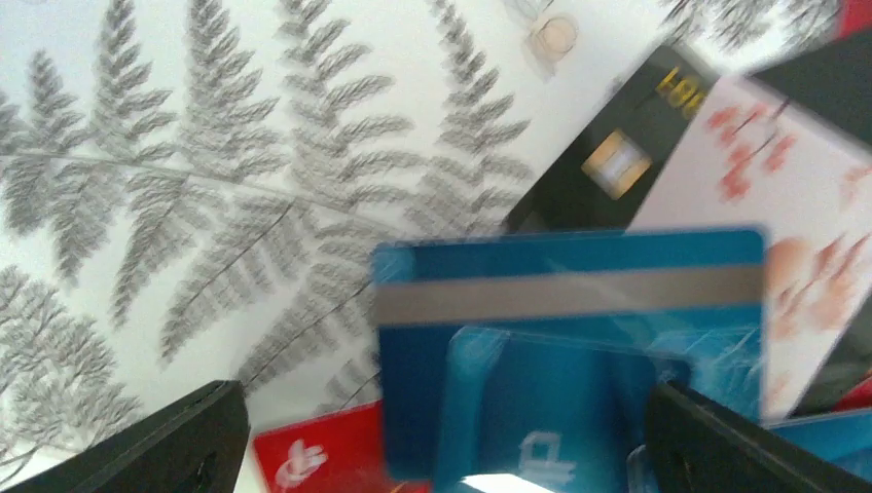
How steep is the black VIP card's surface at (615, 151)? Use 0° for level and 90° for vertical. 1°.
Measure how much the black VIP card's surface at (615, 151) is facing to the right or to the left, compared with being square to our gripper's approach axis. Right by 2°.
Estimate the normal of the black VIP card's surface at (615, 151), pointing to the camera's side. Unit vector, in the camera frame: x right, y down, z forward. x=0.00, y=0.07, z=-1.00
